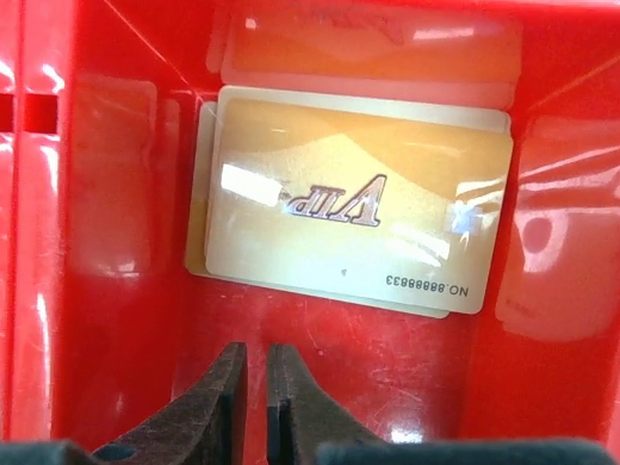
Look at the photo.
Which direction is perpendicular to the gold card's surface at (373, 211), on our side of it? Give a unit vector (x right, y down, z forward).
(-0.05, 0.04, -1.00)
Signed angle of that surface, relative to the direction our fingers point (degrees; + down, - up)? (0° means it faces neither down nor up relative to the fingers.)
-42
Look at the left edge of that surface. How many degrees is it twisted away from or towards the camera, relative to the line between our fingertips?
6 degrees away
